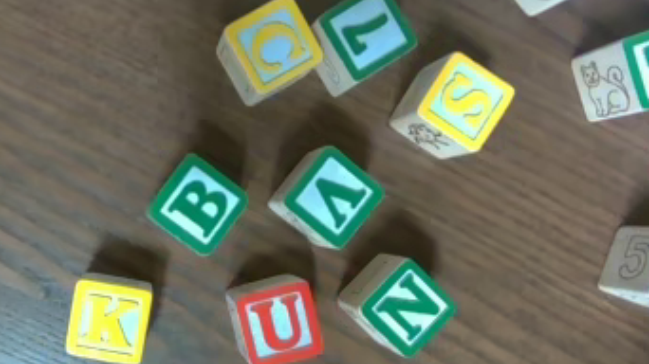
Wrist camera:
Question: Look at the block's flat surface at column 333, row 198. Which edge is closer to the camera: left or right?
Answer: Left.

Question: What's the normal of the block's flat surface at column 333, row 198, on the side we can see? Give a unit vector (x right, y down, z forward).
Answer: (0.29, -0.05, -0.95)

